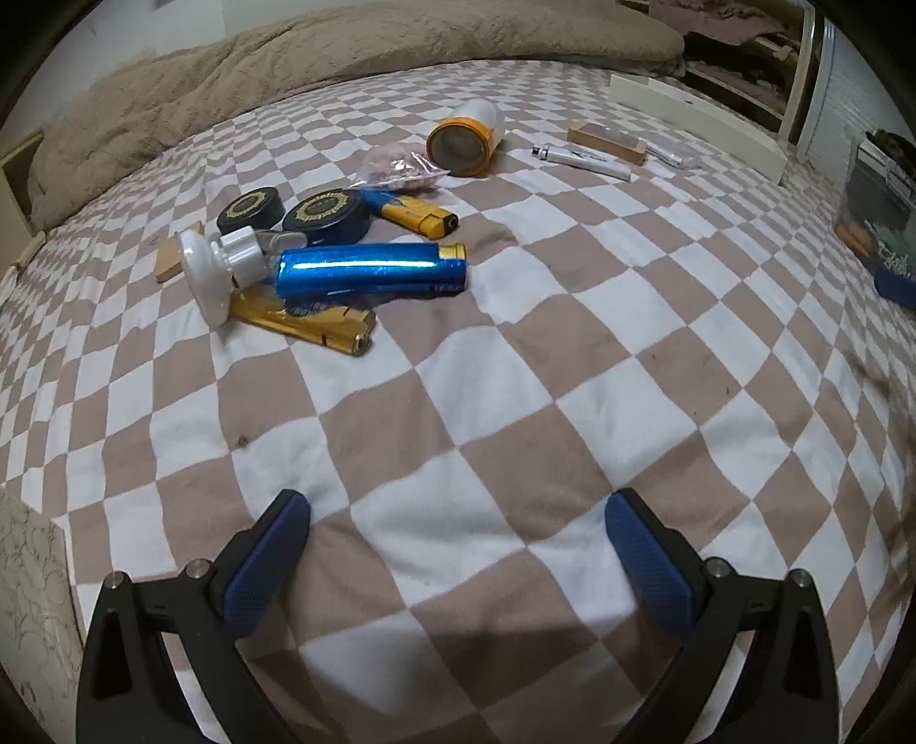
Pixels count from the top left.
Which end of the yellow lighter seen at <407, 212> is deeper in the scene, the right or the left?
left
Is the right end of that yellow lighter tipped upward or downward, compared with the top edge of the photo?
down
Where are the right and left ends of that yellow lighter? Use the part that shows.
<454, 232> and <359, 194>
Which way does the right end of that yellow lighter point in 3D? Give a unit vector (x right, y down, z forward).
[0.76, 0.54, -0.37]
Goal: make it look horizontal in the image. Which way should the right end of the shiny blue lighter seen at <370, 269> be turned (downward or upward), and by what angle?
turn it down by 2°
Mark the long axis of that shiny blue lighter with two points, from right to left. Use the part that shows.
<465, 270> and <274, 275>
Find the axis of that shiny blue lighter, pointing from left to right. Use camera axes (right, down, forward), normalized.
[0.99, -0.01, 0.14]
